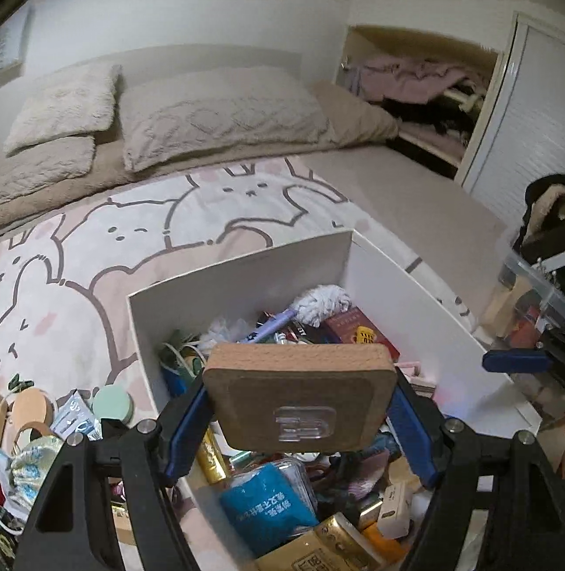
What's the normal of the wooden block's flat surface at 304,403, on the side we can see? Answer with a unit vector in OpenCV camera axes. x=-0.03, y=0.37, z=-0.93
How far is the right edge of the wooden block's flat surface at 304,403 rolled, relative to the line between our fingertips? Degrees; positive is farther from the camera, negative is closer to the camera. 0
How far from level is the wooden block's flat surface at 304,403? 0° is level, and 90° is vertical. 65°
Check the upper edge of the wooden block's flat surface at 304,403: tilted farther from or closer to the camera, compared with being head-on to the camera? Closer to the camera
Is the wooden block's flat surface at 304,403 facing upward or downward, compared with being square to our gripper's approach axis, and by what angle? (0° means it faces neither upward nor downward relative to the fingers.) Downward by 10°
